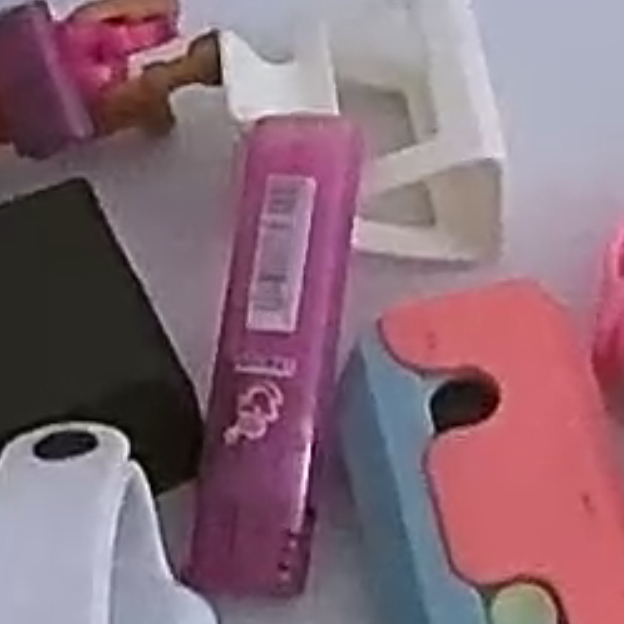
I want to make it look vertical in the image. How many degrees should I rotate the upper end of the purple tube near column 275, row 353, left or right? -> turn it left by 6°
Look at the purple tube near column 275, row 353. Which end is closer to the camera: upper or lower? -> lower
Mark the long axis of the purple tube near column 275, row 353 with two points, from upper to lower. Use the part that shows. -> column 303, row 104 and column 247, row 603
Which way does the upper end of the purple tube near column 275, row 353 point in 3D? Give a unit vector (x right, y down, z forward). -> [0.10, -0.96, 0.26]
